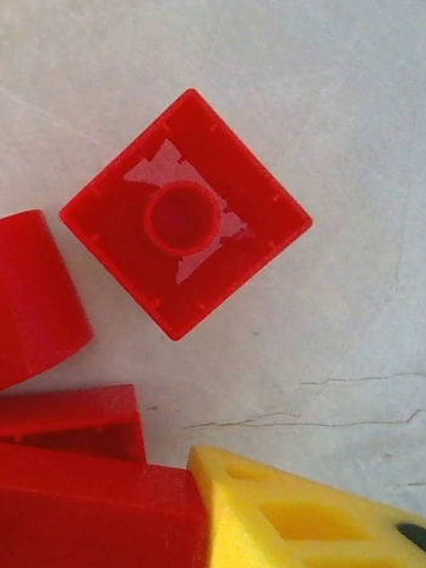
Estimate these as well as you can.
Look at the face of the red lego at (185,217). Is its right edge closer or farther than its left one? farther
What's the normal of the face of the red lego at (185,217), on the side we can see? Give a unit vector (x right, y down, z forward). x=0.19, y=0.09, z=-0.98
